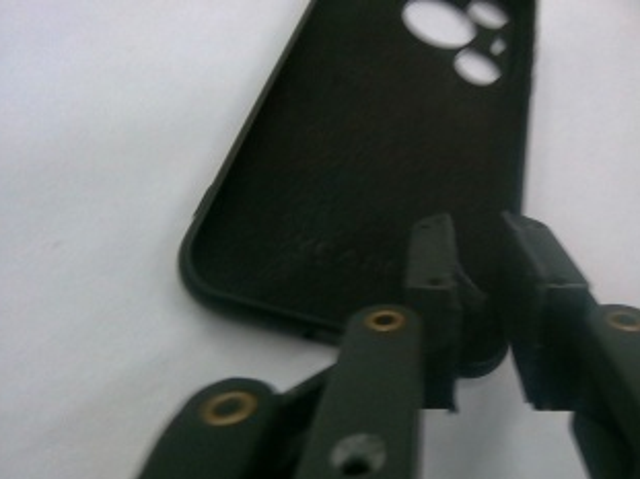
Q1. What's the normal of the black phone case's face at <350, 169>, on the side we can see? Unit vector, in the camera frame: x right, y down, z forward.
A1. [0.09, -0.47, -0.88]

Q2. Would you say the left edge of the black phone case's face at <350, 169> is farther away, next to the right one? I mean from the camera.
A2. no

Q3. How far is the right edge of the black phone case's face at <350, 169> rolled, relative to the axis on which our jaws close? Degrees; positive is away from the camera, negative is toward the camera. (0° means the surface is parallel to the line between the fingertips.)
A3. 17

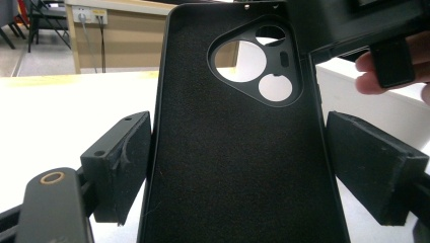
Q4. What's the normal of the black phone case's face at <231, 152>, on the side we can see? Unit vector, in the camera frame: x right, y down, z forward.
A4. [0.02, -0.40, -0.91]

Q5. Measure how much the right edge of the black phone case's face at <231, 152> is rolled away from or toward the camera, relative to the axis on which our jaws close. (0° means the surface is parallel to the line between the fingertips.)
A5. 1 degree away

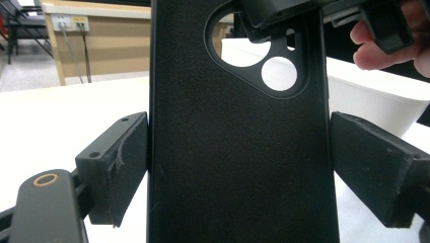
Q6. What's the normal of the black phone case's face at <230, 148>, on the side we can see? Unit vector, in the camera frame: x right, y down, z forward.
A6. [0.00, -0.12, -0.99]

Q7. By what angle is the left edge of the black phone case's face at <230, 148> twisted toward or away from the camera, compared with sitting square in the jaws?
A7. 0 degrees

